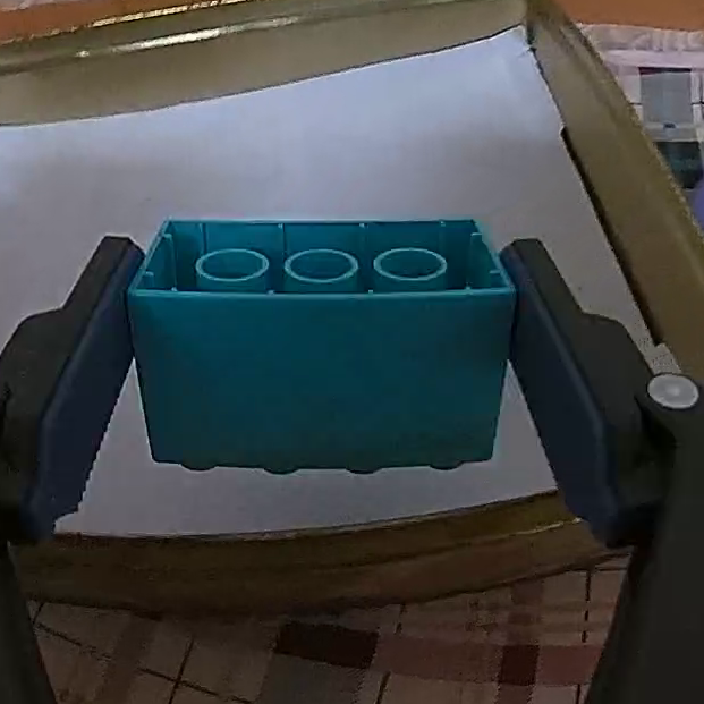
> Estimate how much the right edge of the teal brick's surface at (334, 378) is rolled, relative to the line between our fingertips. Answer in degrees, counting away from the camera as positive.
-2
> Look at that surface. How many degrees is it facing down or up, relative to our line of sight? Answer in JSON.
{"direction": "down", "degrees": 35}
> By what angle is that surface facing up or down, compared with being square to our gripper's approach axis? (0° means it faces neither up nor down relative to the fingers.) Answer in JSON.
{"direction": "up", "degrees": 5}
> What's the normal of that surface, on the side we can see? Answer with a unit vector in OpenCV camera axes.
(0.02, 0.55, -0.84)
